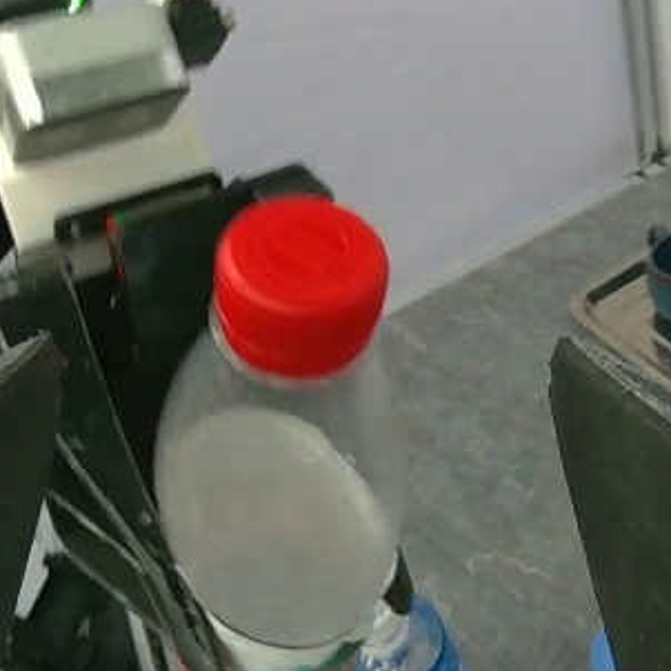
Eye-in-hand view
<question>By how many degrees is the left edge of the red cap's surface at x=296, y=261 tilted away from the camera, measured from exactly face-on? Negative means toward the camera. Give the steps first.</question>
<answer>Normal (right, down, forward): x=-0.01, y=-0.59, z=-0.81
Result: 3</answer>
